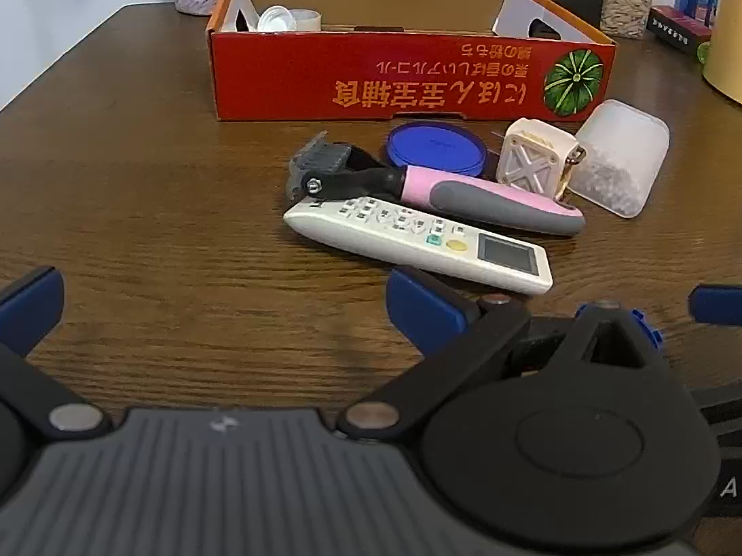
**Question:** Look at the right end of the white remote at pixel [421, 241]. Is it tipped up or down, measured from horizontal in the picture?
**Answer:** down

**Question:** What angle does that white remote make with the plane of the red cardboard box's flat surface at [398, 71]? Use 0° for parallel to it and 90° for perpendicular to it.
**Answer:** 20°

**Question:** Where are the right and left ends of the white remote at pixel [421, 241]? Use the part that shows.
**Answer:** [554, 274] and [286, 206]

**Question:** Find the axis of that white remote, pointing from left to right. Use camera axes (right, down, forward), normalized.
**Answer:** x=0.96, y=0.27, z=-0.03

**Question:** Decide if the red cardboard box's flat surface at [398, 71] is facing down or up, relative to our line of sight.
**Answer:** down

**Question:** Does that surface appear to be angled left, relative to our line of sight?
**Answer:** no

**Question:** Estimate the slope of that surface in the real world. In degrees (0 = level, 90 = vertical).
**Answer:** 87°

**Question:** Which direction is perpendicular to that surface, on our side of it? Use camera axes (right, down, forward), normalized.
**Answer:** x=0.13, y=0.74, z=-0.66

